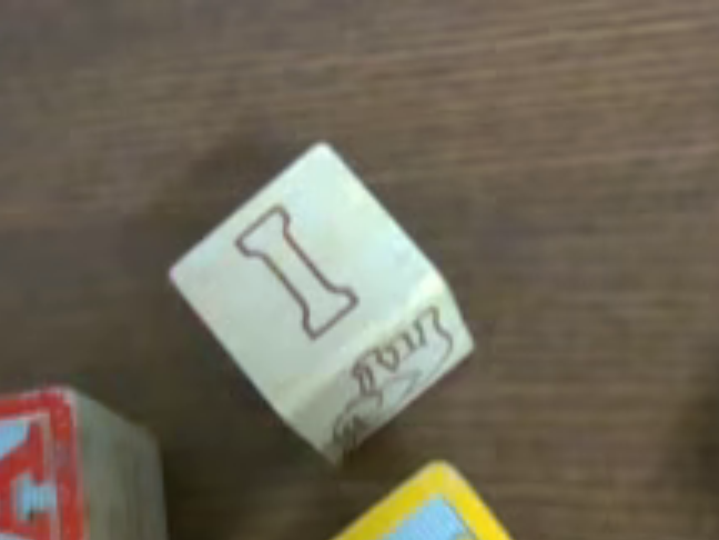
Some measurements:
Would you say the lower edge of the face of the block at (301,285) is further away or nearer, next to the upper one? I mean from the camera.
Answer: nearer
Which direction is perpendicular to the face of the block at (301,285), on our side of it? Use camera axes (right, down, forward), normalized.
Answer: [-0.23, -0.38, -0.90]
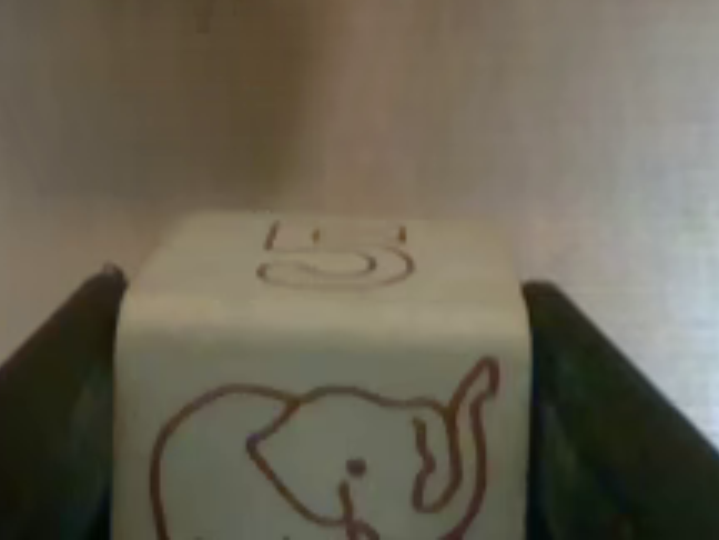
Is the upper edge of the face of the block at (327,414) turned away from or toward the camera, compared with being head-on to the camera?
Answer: toward
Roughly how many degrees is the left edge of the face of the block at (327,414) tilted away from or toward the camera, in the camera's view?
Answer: 1° away
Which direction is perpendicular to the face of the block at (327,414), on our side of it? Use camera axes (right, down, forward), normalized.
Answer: [0.01, 0.33, -0.94]
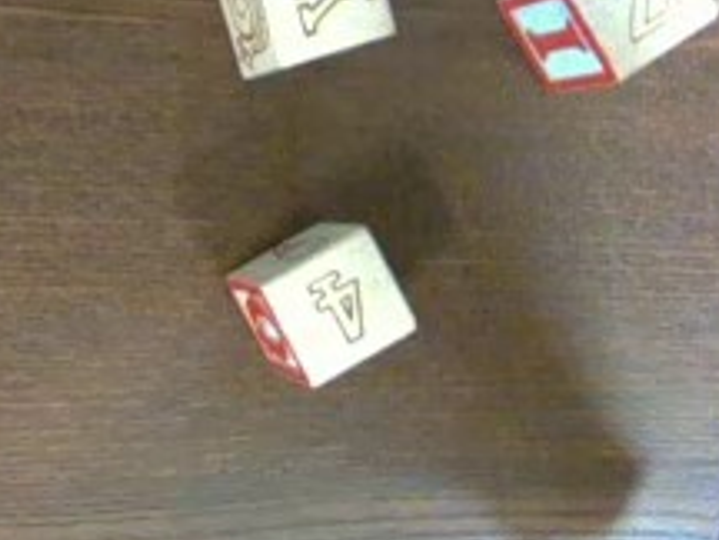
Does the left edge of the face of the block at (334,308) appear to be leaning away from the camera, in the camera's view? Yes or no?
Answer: no
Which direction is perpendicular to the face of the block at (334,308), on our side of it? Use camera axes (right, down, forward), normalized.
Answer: [0.41, 0.08, -0.91]
